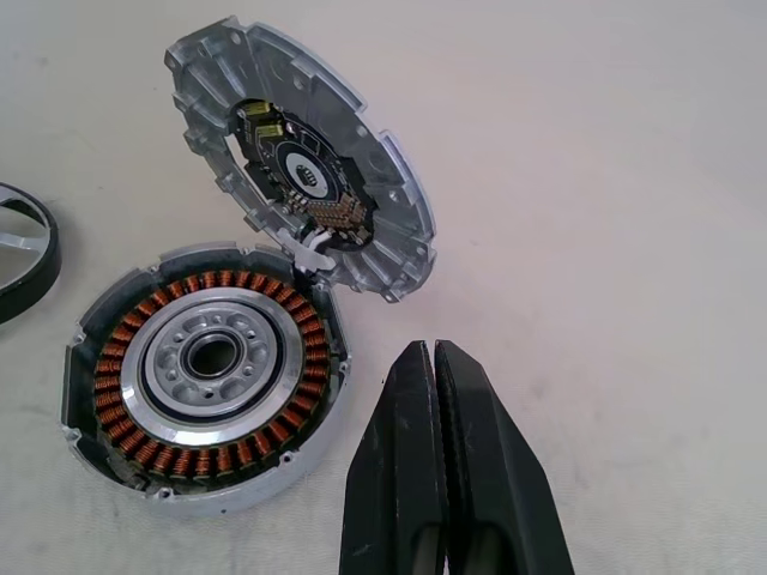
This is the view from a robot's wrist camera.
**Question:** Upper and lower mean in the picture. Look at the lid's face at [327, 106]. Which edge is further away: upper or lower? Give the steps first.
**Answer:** Normal (right, down, forward): (-0.63, 0.69, -0.36)
Result: Lower.

